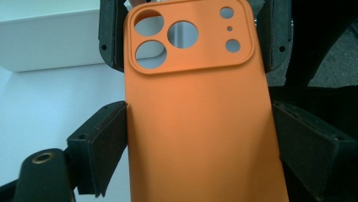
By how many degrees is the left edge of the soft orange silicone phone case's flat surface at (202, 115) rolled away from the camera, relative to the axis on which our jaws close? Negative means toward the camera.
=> 2
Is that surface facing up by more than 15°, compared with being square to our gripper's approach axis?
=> yes
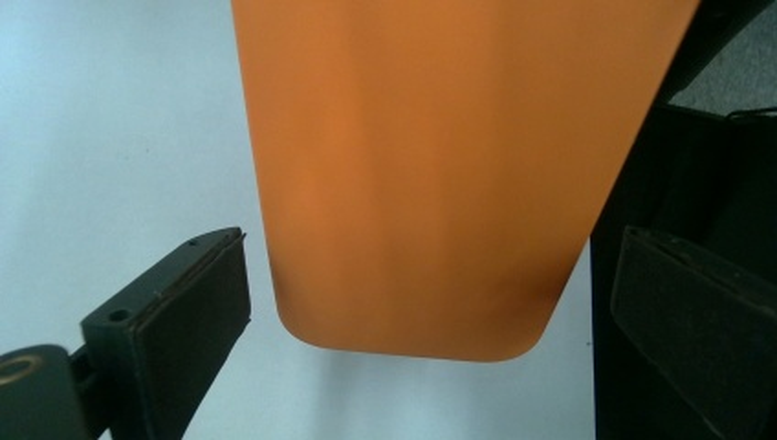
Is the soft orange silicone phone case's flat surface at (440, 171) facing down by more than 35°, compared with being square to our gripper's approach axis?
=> no
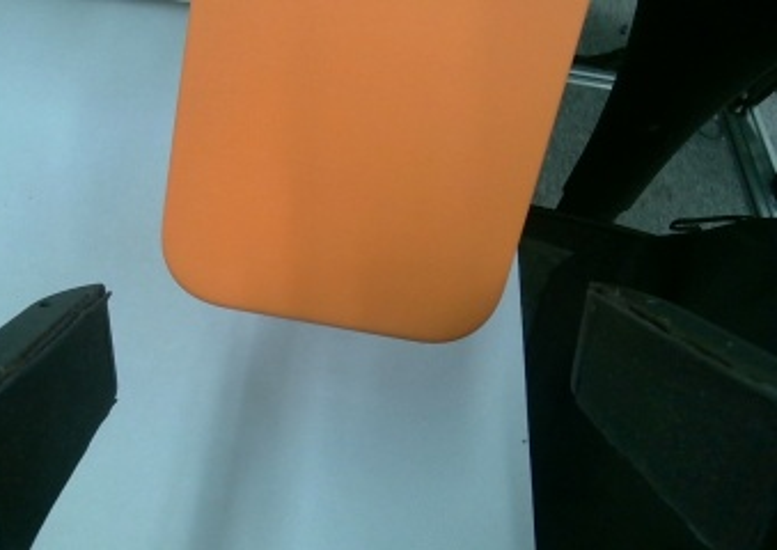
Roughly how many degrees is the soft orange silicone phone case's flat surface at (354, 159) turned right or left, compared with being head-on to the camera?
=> 7° right
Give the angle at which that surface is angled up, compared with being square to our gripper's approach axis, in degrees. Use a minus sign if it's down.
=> 4
